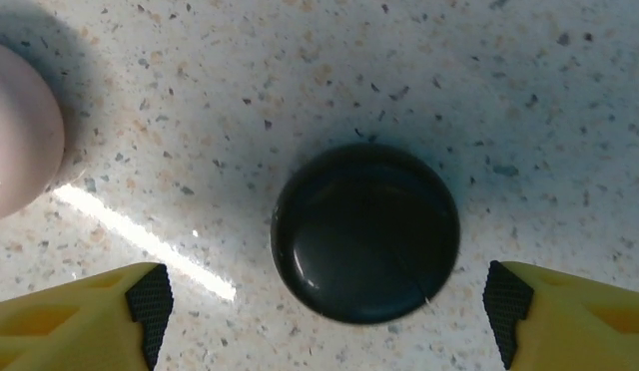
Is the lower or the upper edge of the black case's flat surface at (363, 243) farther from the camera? the lower edge
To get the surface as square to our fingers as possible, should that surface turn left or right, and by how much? turn it 1 degree left
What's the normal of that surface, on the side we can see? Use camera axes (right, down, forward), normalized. [0.00, 0.32, -0.95]
